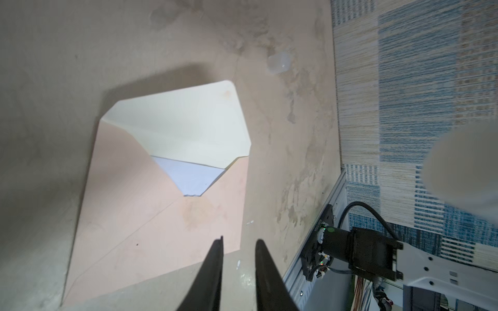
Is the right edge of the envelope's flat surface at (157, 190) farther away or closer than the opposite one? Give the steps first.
Normal (right, down, forward): x=0.76, y=0.04, z=-0.65
Result: Farther away.
